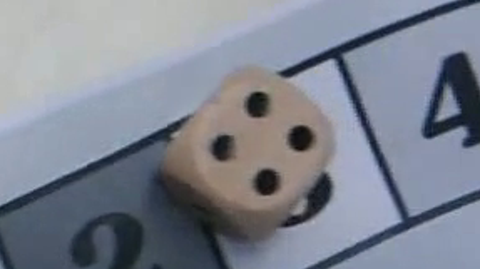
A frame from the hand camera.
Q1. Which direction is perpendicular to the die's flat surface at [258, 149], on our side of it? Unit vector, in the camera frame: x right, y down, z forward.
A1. (0.14, -0.23, -0.96)

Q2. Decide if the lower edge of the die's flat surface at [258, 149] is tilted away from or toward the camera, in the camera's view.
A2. toward the camera

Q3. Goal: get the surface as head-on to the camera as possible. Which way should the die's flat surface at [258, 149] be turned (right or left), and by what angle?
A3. turn it 10° left

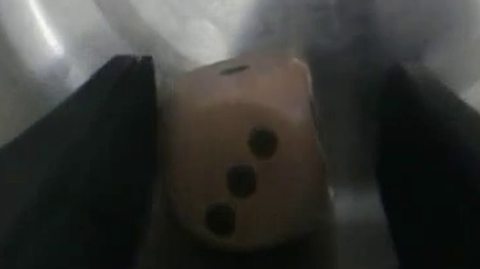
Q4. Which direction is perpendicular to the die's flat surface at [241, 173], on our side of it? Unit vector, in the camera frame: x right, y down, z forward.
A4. (-0.07, 0.27, -0.96)

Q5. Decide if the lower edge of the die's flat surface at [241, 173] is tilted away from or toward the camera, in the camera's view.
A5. away from the camera

